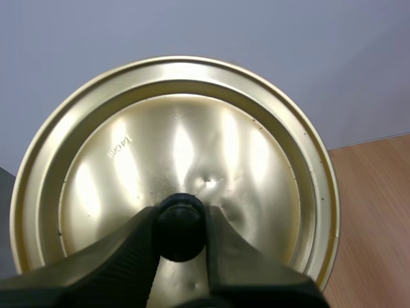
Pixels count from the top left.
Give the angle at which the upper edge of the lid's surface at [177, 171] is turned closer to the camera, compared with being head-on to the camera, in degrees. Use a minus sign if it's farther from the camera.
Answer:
0
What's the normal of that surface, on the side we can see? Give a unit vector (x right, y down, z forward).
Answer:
(0.02, -0.07, -1.00)
